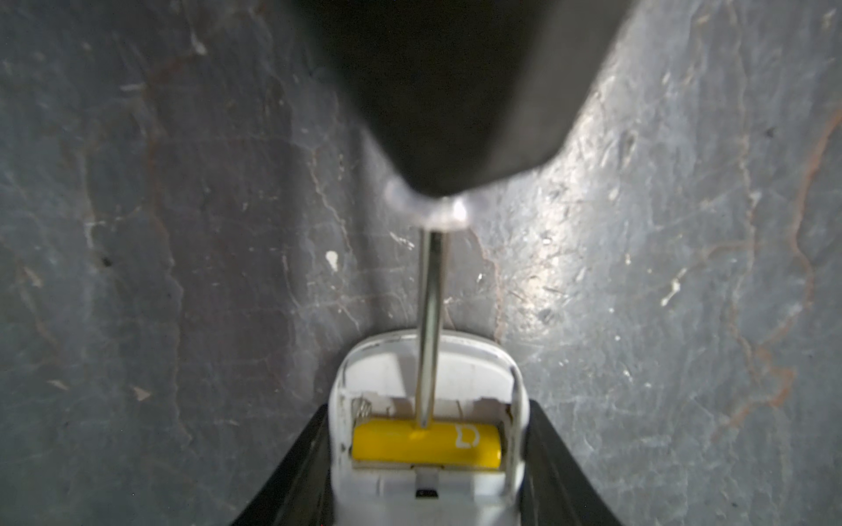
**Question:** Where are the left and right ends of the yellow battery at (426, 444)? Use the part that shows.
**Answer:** (352, 439) and (501, 448)

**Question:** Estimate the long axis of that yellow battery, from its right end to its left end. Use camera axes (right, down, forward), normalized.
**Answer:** [-1.00, -0.09, -0.03]

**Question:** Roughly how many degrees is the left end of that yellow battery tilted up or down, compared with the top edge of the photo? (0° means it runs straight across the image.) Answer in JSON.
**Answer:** {"direction": "up", "degrees": 4}

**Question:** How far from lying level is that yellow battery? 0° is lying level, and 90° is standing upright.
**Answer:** 0°

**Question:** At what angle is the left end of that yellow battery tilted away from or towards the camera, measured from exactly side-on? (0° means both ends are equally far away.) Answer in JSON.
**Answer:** {"direction": "towards", "degrees": 5}

